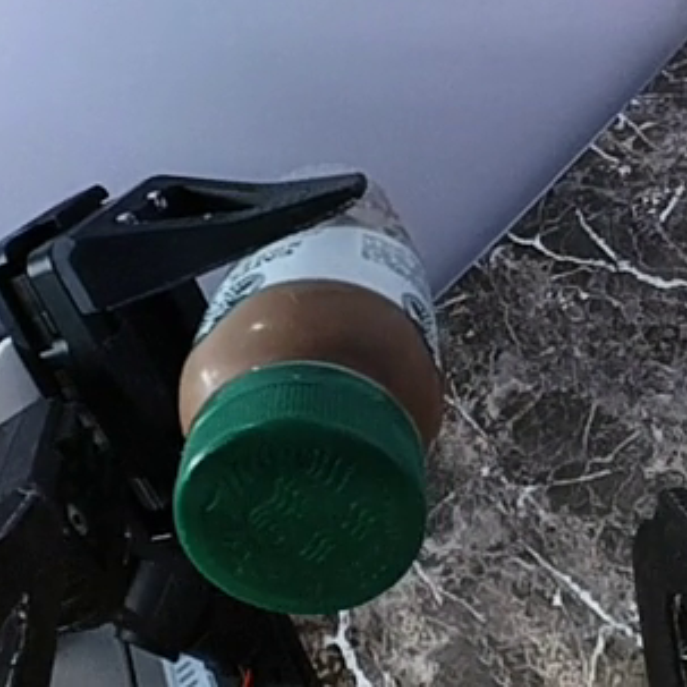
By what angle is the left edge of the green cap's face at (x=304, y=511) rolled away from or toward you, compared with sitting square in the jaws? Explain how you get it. Normal (right, down, forward): [-0.06, 0.33, -0.94]
Line between the fingertips: [1.00, 0.00, -0.02]
Result: 3 degrees away
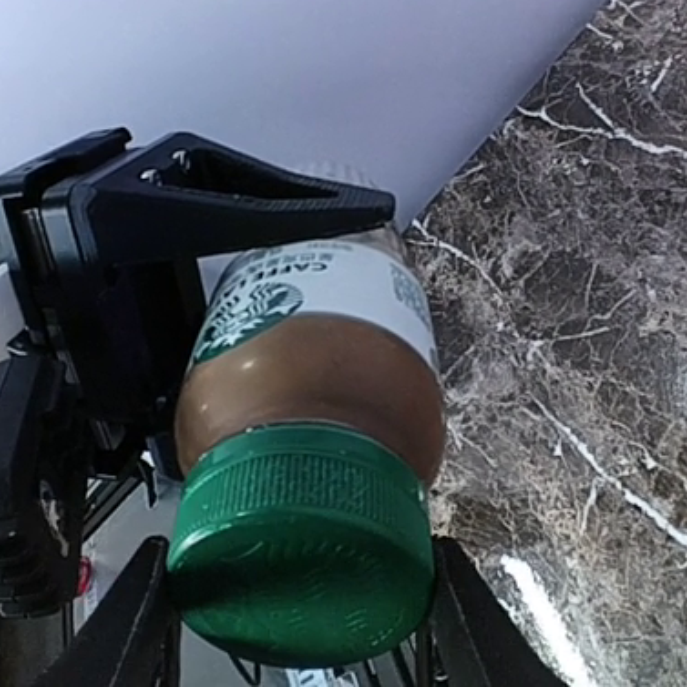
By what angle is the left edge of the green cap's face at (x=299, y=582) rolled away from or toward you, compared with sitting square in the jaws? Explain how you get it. Normal (right, down, forward): [0.01, 0.38, -0.93]
Line between the fingertips: [1.00, -0.01, 0.06]
Result: 3 degrees away
